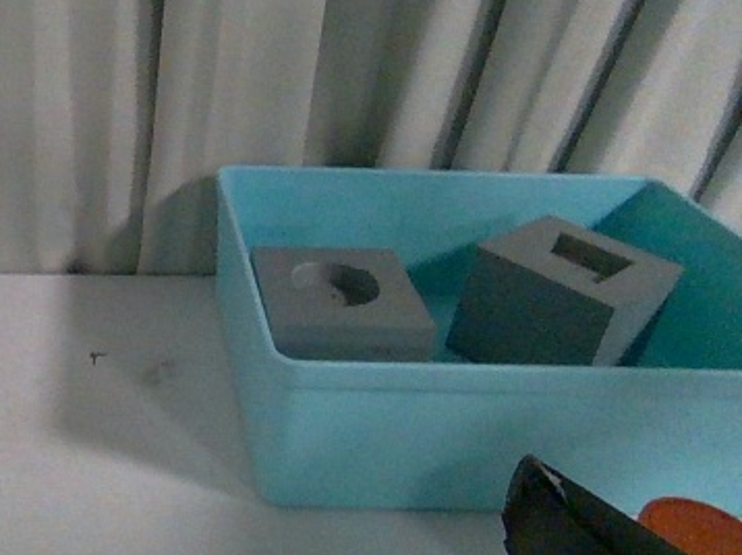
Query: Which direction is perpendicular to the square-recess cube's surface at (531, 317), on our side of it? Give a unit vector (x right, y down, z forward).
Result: [-0.64, 0.25, -0.72]
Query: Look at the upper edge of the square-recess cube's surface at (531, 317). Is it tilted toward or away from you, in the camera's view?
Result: Toward.
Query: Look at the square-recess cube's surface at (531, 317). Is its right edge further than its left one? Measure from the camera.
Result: No.
